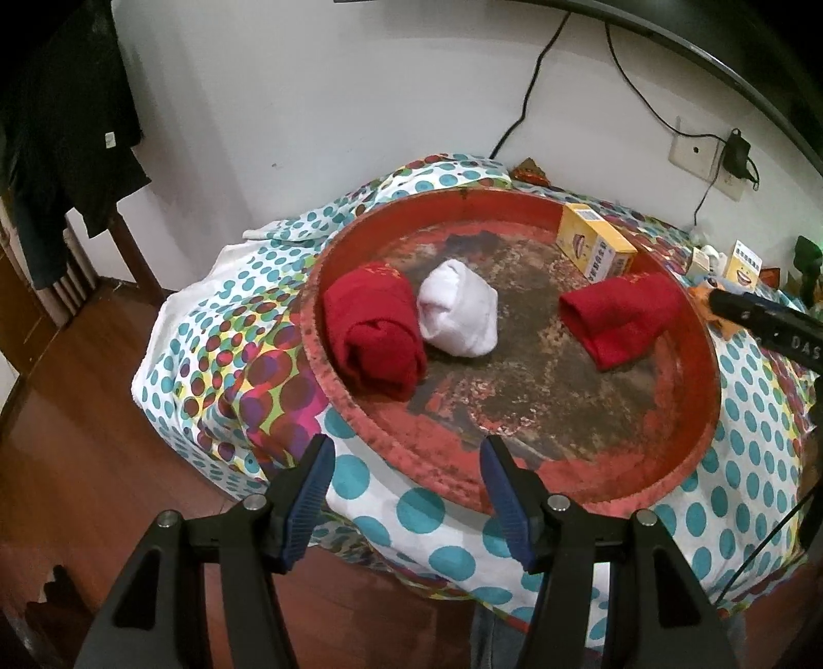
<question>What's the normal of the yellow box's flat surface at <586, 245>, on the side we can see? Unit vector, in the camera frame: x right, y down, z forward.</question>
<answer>x=-0.97, y=0.20, z=-0.11</answer>
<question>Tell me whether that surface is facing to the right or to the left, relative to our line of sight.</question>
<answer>to the left</answer>
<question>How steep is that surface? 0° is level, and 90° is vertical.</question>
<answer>88°</answer>
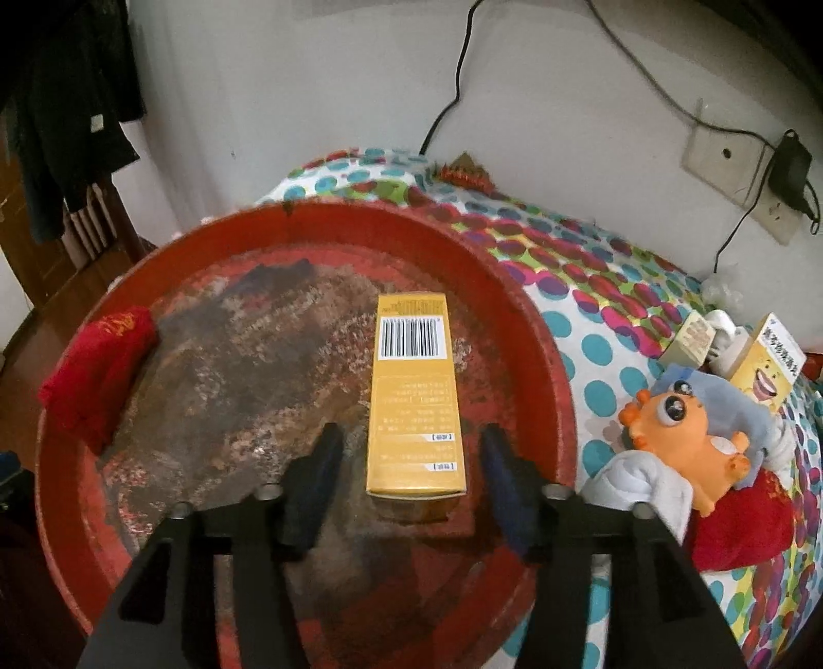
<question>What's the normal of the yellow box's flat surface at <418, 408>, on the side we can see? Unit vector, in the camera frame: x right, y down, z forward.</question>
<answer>x=-0.01, y=-0.65, z=-0.76</answer>
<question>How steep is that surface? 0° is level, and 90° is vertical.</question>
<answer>2°</answer>
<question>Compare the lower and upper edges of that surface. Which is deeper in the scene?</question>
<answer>the upper edge</answer>
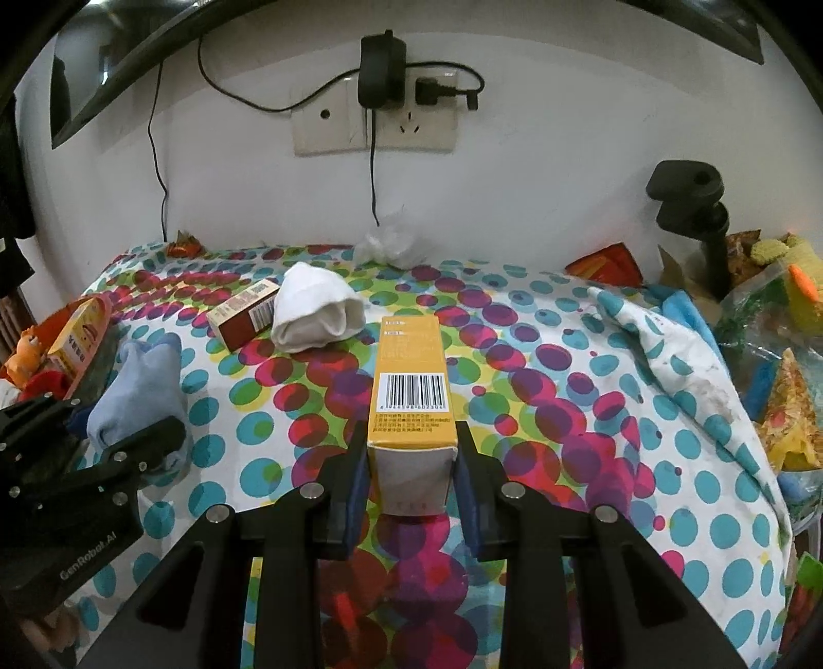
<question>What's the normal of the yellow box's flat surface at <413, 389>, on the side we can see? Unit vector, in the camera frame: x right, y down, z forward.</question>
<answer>x=-0.01, y=-0.84, z=-0.54</answer>
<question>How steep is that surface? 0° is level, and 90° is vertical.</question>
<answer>7°</answer>
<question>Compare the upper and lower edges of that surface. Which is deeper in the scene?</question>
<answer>the upper edge</answer>
